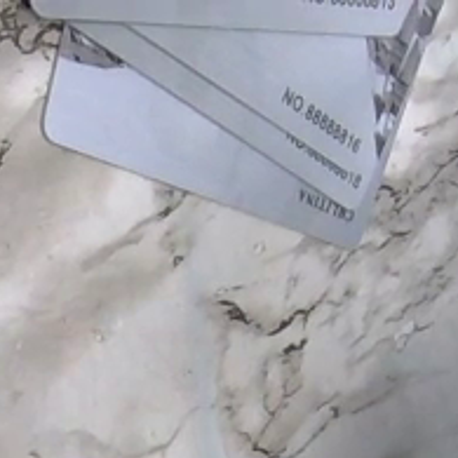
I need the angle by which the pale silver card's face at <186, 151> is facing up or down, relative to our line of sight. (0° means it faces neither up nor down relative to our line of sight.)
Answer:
down by 6 degrees
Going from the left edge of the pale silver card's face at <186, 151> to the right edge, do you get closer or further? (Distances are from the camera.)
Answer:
further
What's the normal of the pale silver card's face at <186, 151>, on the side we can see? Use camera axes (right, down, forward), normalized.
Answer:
[0.69, 0.14, -0.71]
